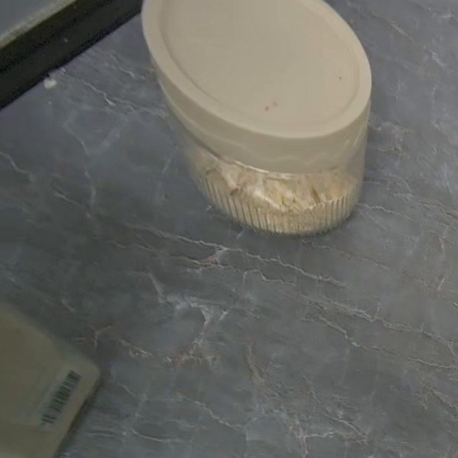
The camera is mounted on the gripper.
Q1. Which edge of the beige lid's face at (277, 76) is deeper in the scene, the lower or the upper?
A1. upper

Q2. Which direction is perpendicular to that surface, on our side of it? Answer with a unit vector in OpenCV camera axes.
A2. (-0.11, -0.52, -0.85)

